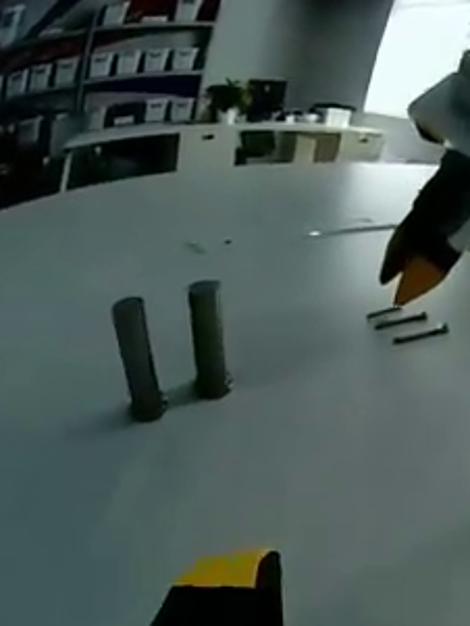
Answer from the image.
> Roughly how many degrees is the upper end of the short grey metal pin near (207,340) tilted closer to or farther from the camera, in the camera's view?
28° closer to the camera
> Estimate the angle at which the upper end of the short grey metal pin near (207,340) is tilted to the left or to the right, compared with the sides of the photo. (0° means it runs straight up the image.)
7° to the left
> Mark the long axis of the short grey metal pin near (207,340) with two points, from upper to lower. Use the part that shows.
(202,281) and (216,398)
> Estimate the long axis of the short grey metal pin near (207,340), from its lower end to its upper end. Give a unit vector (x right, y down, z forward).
(-0.07, -0.90, -0.43)
